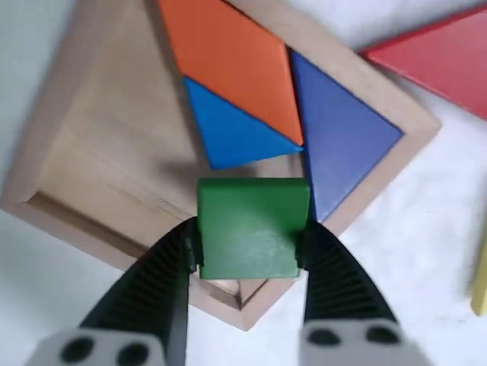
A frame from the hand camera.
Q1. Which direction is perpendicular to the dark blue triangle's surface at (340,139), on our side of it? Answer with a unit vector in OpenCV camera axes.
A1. [-0.04, 0.41, -0.91]

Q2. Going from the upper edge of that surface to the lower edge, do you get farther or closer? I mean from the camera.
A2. Farther.

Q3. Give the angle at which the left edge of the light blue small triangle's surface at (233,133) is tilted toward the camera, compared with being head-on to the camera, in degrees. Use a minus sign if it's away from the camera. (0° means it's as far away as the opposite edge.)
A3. -4

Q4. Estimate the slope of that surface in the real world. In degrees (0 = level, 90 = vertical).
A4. 1 deg.

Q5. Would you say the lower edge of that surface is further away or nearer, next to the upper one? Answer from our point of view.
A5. Further away.

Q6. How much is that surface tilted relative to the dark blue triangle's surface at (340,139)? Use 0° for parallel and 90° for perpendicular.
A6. 1 deg.

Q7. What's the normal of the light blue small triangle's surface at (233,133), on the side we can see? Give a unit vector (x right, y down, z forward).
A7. [-0.04, 0.42, -0.91]

